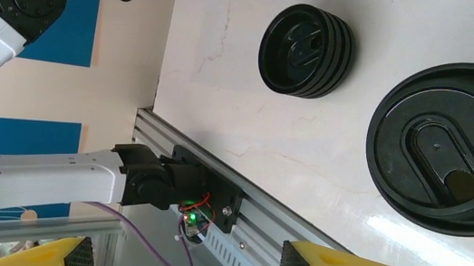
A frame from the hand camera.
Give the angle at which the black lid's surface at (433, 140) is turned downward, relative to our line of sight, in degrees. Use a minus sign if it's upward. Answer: -1
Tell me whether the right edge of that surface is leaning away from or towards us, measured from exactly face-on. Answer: Towards
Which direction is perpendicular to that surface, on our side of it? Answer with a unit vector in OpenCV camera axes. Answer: [-0.77, -0.04, -0.64]
